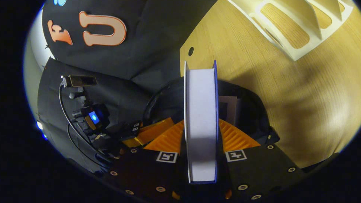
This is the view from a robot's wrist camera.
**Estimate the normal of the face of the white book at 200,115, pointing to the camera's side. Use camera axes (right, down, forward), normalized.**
x=-0.18, y=-0.02, z=-0.98

